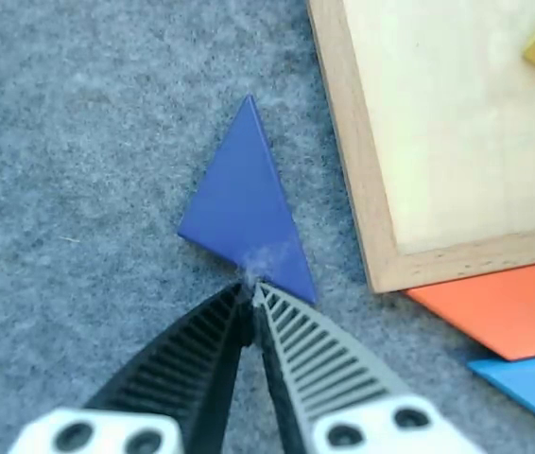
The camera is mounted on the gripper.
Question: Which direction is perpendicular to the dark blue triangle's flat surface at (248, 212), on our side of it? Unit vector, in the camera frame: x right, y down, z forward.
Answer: [-0.07, -0.08, -0.99]

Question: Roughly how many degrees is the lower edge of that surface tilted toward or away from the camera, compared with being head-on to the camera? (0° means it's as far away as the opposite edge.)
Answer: toward the camera by 7°

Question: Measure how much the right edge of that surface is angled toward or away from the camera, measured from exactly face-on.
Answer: toward the camera by 7°

